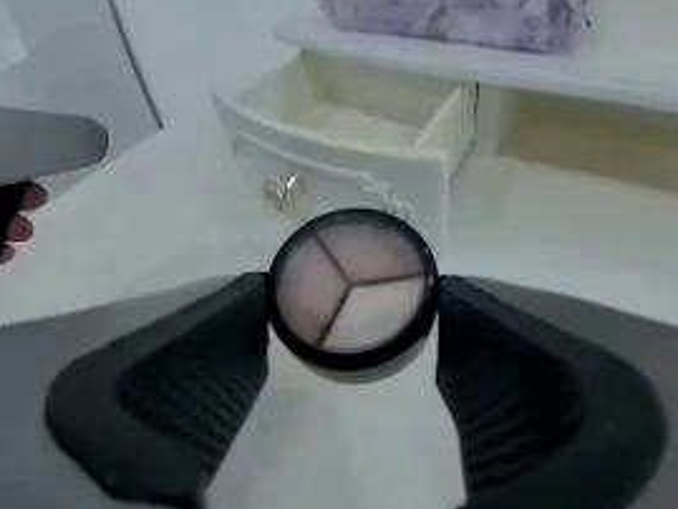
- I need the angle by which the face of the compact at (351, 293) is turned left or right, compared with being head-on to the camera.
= 6 deg left.
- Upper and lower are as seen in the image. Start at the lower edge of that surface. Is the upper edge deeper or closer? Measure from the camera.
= Deeper.
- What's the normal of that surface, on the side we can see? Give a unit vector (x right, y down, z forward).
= x=-0.14, y=-0.24, z=-0.96
